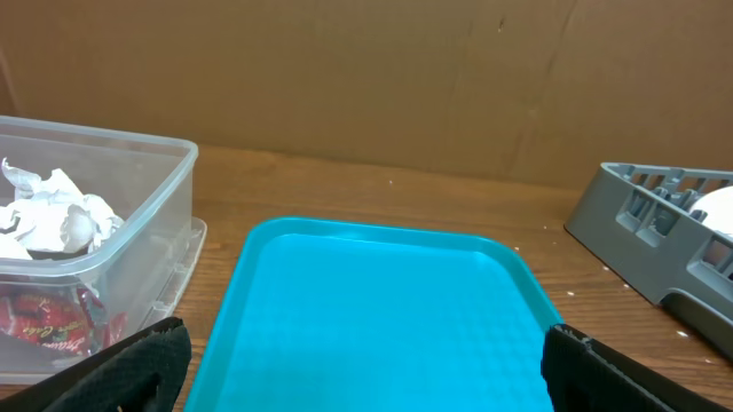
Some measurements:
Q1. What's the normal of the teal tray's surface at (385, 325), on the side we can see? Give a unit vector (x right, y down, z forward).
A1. (0.16, -0.86, -0.49)

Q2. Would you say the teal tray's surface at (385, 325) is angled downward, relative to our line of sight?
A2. Nope.

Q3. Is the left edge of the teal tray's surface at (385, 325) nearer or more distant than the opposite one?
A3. Nearer.

